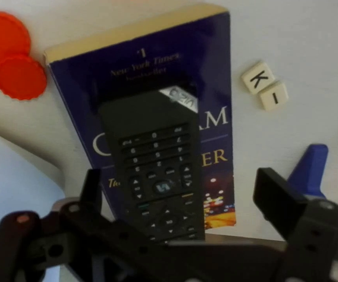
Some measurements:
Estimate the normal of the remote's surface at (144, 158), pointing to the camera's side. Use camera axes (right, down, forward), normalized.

[0.24, 0.58, -0.78]

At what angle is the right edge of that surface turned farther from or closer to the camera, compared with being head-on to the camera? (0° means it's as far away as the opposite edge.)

Farther by 13°.

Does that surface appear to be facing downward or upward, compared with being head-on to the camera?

Down.

